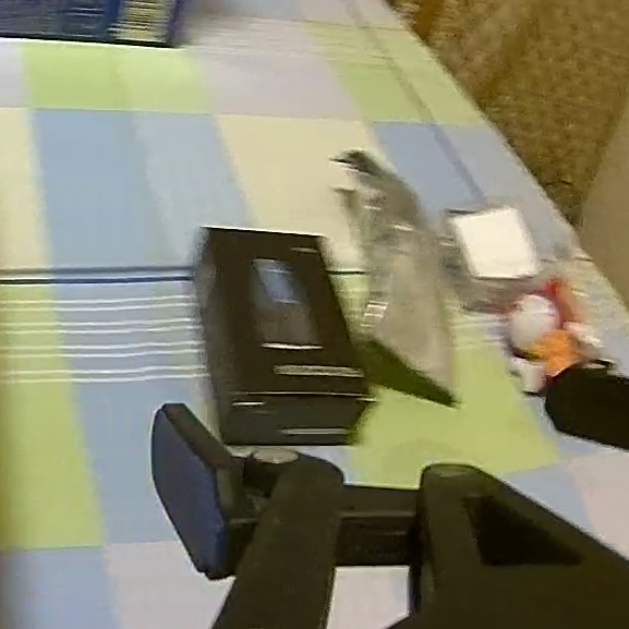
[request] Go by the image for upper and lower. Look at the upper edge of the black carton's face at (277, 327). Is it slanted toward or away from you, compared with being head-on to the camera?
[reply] Away.
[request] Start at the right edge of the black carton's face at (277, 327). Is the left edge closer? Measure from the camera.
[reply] Yes.
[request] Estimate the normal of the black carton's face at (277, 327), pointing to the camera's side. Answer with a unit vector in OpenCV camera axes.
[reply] (0.32, -0.68, -0.66)
